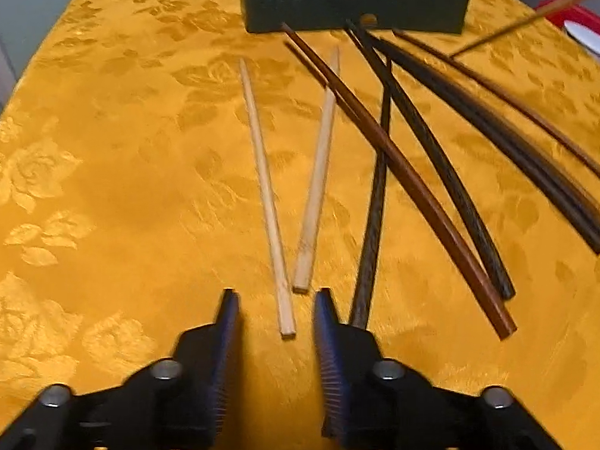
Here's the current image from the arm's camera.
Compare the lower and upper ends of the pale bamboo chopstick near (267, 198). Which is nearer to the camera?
the lower end
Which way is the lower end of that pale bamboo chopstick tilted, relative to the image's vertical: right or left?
right
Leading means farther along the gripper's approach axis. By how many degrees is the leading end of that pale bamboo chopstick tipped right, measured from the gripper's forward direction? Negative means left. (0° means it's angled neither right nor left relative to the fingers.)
-10
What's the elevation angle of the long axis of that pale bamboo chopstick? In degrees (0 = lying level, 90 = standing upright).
1°
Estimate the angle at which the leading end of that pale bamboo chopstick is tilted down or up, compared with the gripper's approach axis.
up by 37°
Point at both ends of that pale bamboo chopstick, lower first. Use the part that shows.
(290, 338) and (243, 58)
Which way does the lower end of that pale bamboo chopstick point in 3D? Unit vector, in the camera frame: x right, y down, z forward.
[0.18, 0.80, -0.57]
